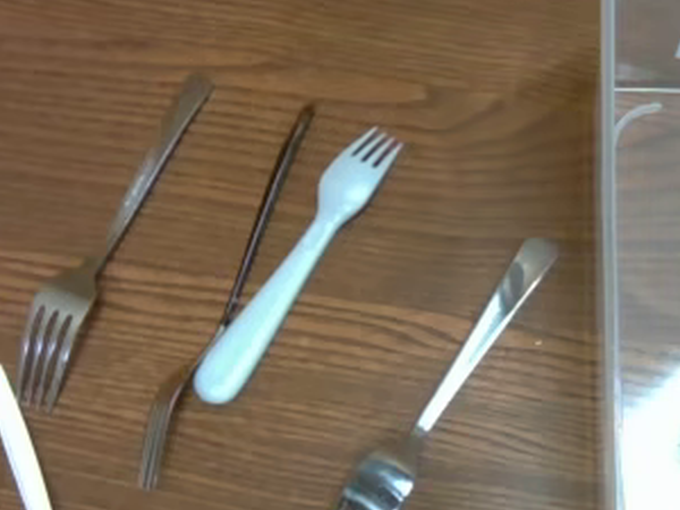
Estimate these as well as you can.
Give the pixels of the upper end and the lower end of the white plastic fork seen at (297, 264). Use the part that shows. (387, 132) and (206, 400)
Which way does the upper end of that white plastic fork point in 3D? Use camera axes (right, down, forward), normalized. (0.54, -0.82, 0.21)
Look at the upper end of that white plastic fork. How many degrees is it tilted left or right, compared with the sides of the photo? 34° right
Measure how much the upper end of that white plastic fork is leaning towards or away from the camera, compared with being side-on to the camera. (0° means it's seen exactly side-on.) 10° away
